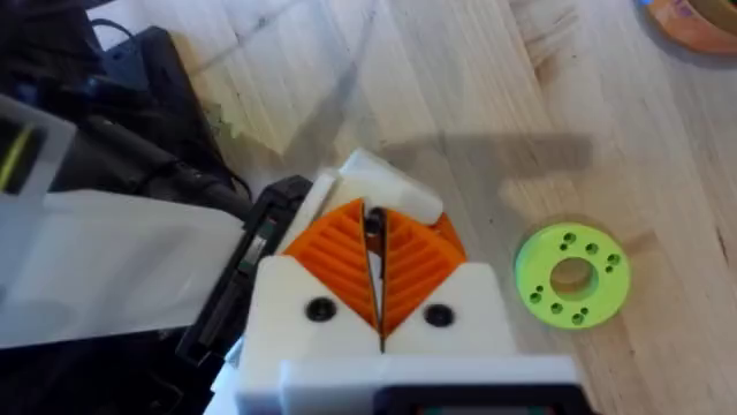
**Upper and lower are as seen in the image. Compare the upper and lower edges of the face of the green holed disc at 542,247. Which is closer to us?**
The upper edge.

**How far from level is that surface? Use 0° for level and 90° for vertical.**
0 degrees.

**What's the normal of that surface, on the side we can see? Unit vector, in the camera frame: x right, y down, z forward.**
x=-0.17, y=0.15, z=-0.97

